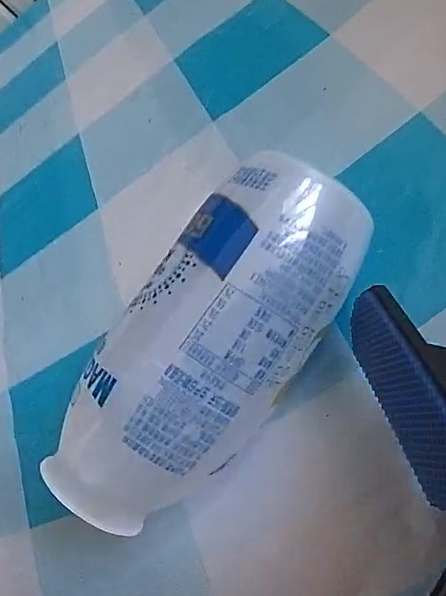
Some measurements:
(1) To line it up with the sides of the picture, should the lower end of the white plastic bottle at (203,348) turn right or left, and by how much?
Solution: Turn it 34° right.
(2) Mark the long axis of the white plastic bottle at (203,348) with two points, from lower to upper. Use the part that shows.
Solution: (79,516) and (315,168)
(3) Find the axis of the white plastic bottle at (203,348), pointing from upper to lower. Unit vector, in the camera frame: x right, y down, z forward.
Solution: x=-0.54, y=0.84, z=0.03
